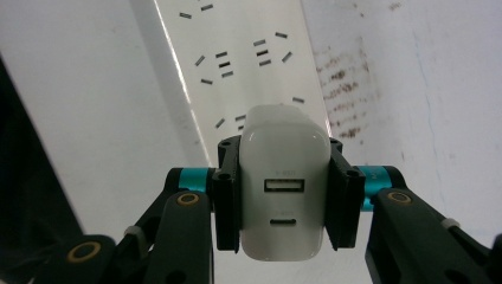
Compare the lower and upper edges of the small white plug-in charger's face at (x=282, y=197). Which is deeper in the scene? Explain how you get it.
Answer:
Normal (right, down, forward): [0.00, 0.27, -0.96]
Result: Lower.
